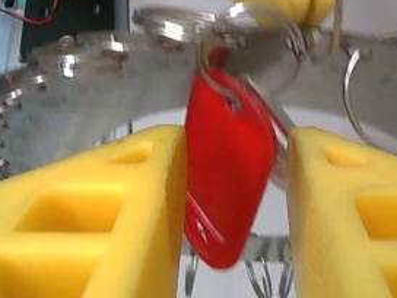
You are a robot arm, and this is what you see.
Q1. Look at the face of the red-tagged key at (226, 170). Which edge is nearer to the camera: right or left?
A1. the right edge

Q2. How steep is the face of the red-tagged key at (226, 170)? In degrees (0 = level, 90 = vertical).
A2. 64 deg

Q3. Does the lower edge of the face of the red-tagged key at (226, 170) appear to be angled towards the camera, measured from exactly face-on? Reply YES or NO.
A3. NO

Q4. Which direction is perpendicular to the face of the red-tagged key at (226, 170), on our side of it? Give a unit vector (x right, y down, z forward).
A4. [-0.54, 0.47, -0.70]

